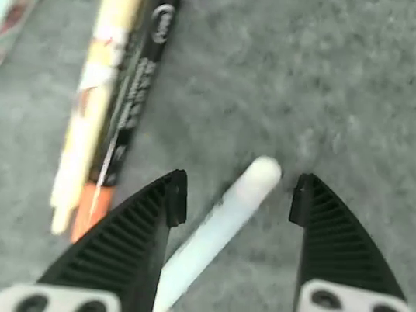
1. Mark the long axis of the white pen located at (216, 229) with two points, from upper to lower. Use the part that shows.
(275, 160) and (149, 307)
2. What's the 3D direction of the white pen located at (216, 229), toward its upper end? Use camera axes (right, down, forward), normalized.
[0.61, -0.75, -0.26]
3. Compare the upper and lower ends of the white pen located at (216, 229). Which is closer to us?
Upper
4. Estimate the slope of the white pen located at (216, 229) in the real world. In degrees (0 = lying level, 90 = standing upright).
1 degree
